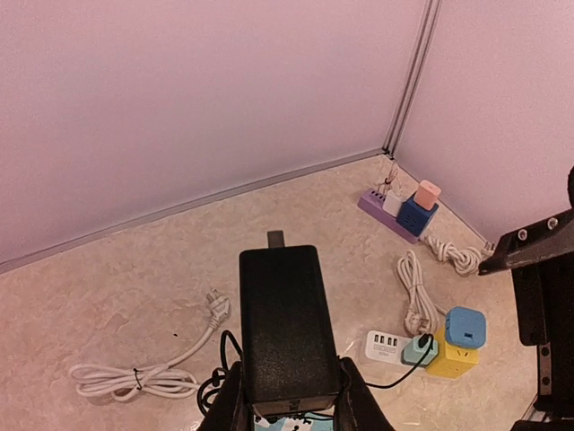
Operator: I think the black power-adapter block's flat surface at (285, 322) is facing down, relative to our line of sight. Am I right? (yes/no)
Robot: No.
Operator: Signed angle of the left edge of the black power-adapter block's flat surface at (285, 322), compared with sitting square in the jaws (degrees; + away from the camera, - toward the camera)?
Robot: 0
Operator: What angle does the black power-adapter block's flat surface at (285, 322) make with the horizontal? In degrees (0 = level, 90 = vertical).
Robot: 10 degrees.
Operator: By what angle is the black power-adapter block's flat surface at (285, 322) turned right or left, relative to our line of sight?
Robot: 2 degrees left.
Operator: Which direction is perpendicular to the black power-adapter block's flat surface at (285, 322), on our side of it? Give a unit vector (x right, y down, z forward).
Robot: (-0.02, -0.64, -0.77)
